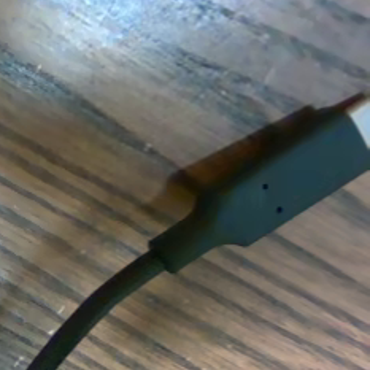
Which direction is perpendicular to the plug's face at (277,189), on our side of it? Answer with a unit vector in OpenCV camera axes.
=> [0.42, 0.21, -0.88]
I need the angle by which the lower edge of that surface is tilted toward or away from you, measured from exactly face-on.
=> Away from me by 15 degrees
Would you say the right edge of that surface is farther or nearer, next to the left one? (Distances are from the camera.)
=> Farther
